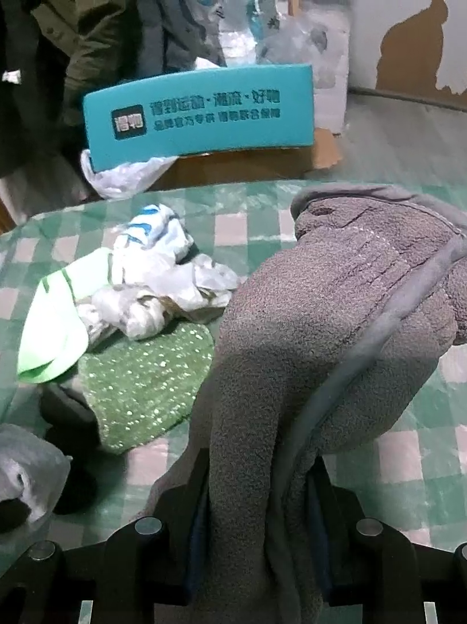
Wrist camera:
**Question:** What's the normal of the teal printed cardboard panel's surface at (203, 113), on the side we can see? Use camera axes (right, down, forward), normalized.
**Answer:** [-0.01, 0.60, -0.80]

